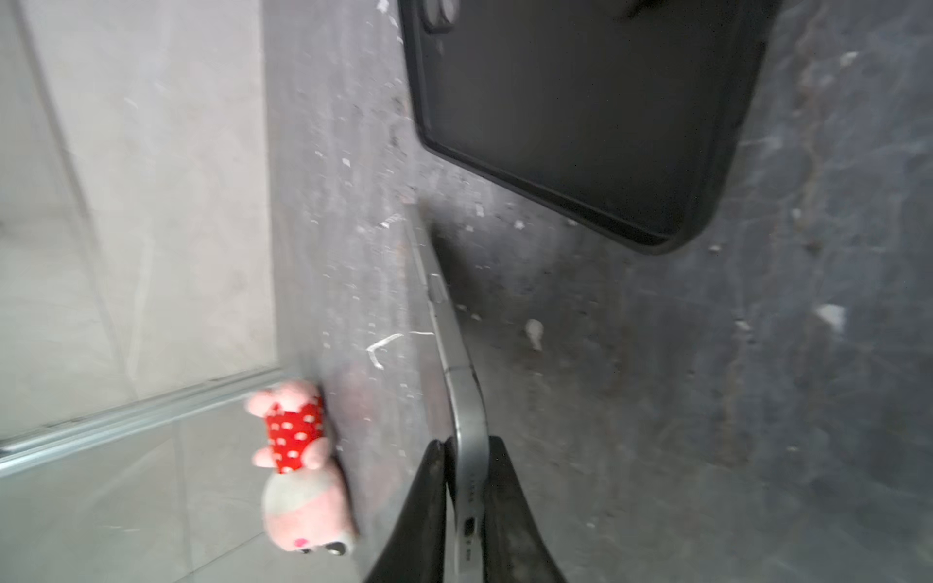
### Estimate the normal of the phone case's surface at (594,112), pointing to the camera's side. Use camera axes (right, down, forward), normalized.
(-0.76, 0.19, -0.62)

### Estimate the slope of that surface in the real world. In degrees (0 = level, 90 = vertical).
2 degrees

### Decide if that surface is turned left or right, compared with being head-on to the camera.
Left

